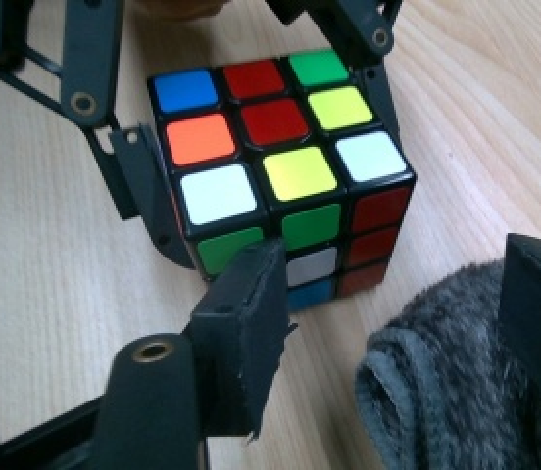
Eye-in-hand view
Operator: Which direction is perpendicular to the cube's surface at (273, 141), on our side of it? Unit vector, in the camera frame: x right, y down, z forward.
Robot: [-0.06, -0.49, -0.87]
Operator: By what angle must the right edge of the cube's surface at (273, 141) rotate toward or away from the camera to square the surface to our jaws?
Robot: turn it 6° toward the camera
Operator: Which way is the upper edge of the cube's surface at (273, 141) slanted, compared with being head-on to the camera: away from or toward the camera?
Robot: away from the camera
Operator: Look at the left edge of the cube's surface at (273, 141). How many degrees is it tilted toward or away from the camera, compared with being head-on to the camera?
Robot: 3° away from the camera
